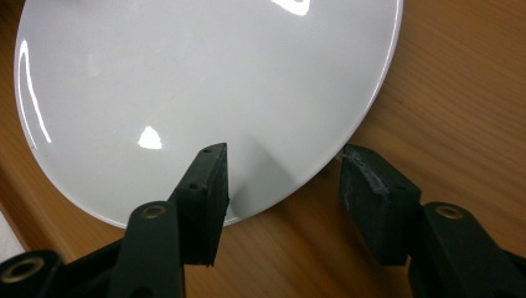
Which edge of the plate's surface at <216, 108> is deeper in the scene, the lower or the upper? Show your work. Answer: Normal (right, down, forward): (-0.31, -0.19, -0.93)
Result: Upper
